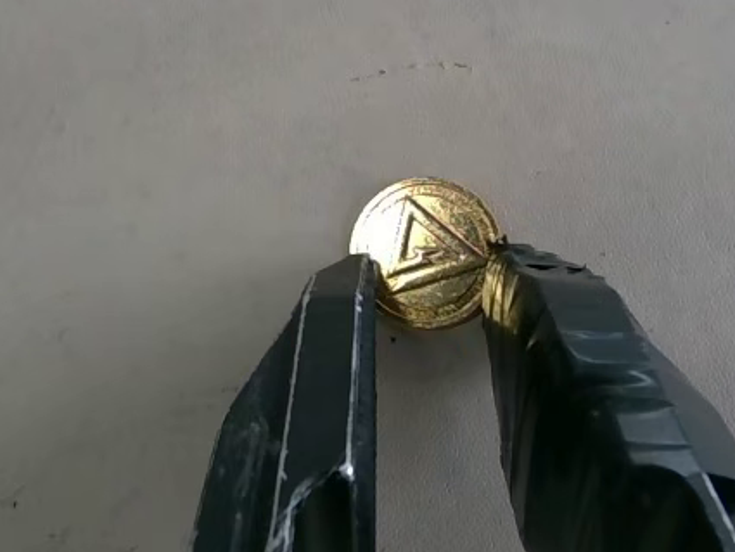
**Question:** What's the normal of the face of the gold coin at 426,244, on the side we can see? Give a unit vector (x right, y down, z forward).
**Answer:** [-0.06, 0.01, -1.00]

